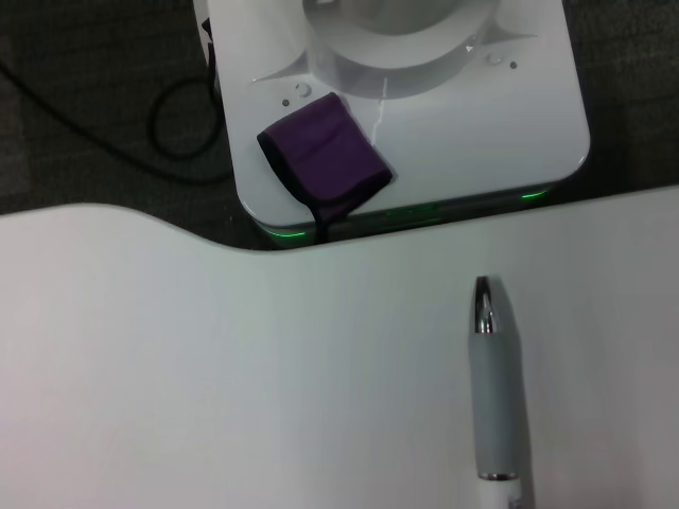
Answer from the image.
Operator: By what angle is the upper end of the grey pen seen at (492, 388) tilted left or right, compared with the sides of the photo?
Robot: left by 5 degrees
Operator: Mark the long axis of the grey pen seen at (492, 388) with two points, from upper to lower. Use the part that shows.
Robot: (483, 277) and (503, 508)
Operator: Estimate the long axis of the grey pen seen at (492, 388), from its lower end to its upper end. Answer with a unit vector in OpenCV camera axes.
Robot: [-0.03, -0.98, 0.21]
